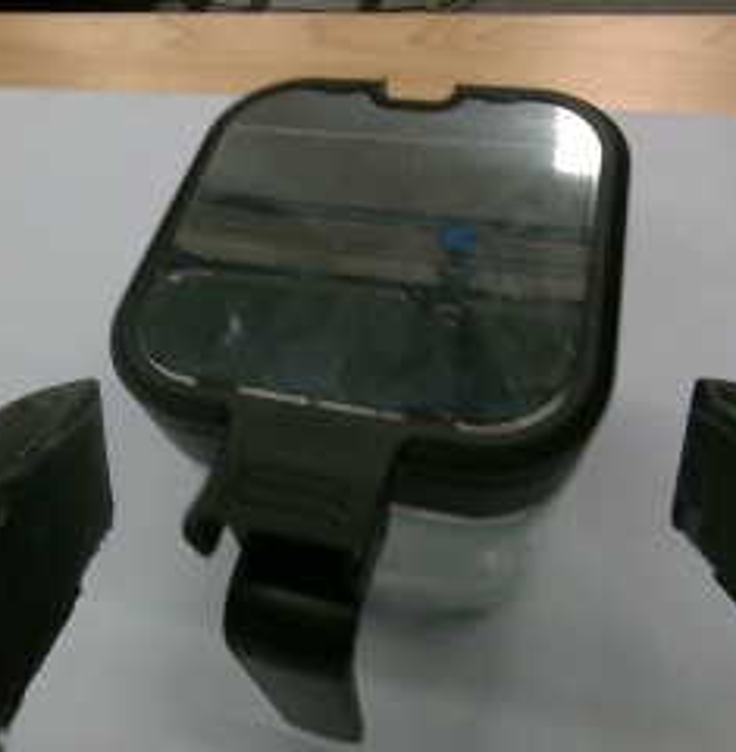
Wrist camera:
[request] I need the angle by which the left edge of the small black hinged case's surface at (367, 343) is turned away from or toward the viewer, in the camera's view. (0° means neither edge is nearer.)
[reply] Away by 6°.
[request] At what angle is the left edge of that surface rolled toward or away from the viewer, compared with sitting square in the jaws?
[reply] Away by 8°.
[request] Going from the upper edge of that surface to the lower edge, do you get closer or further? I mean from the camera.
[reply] Closer.
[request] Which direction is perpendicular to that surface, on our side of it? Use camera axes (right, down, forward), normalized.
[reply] x=-0.09, y=-0.53, z=-0.84
